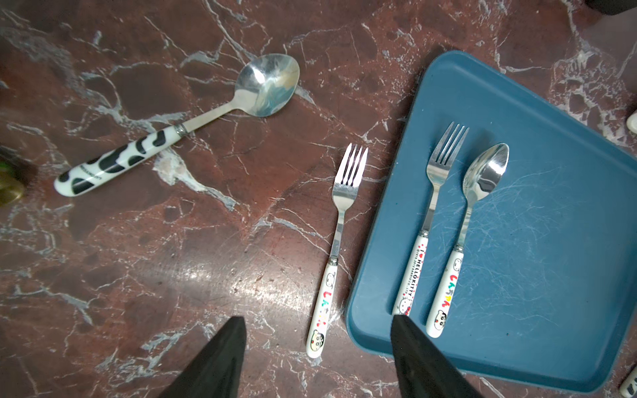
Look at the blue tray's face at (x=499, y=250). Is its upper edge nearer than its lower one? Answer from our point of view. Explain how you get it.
Normal (right, down, forward): [0.20, 0.11, -0.97]
Result: Yes.
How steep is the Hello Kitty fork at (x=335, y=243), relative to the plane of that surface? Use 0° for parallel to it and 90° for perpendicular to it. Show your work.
Ends: upper (x=354, y=144); lower (x=313, y=358)
Axis, lower to upper (right, down, forward): [0.20, -0.98, 0.02]
Other normal: [0.20, 0.11, -0.97]
Result: 5°.
